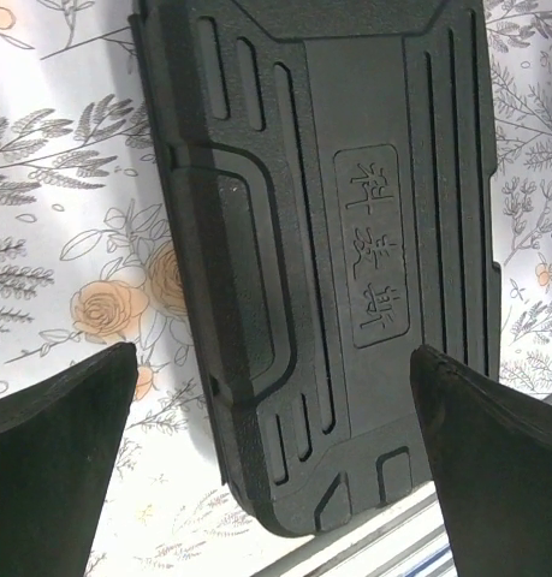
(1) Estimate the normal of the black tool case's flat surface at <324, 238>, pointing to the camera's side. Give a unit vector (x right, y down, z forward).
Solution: x=0.39, y=0.15, z=-0.91
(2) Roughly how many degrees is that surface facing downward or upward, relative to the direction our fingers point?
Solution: 40 degrees upward
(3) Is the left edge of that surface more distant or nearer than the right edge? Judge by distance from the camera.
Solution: nearer
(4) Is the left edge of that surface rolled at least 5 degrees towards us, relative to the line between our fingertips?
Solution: yes
